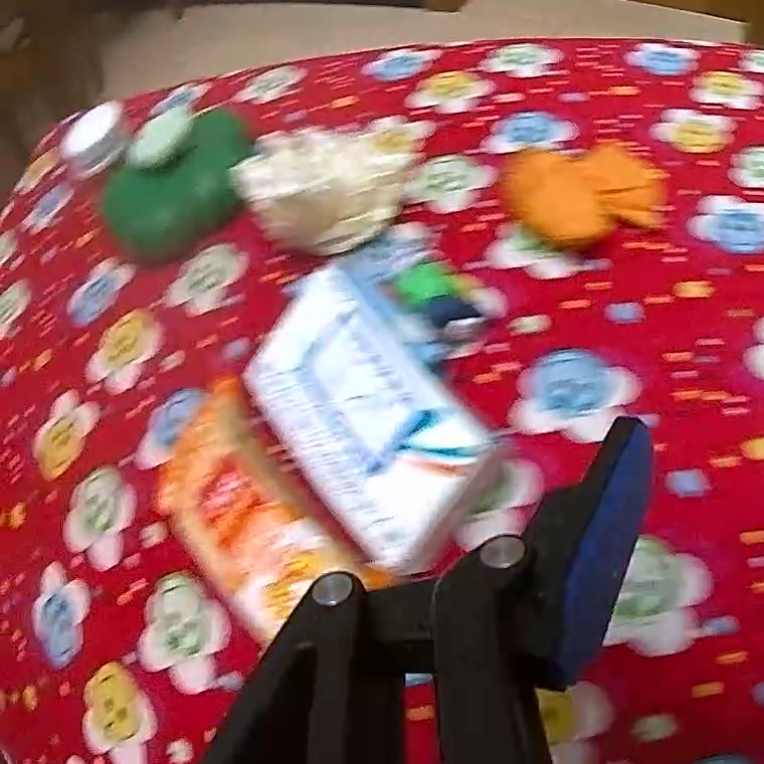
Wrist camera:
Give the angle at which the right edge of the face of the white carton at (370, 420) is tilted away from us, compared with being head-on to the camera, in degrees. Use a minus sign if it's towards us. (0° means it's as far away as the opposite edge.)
-37

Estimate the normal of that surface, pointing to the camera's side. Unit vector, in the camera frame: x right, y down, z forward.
(-0.57, -0.24, -0.79)

